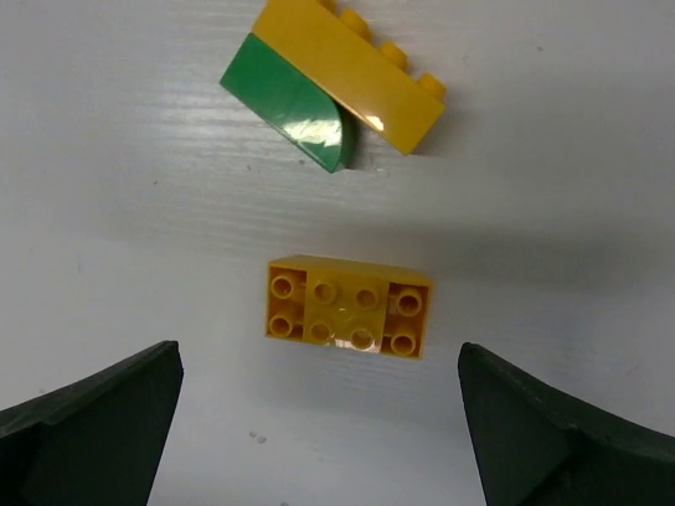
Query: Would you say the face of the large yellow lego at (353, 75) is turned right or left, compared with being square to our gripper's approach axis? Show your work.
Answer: Normal (right, down, forward): [-0.15, 0.21, -0.97]
Fingers: [0.01, -0.71, 0.71]
Result: left
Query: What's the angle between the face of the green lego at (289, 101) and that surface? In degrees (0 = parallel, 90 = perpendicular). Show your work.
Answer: Normal (right, down, forward): [-0.18, 0.22, -0.96]
Other normal: [-0.15, 0.21, -0.97]
Result: 2°
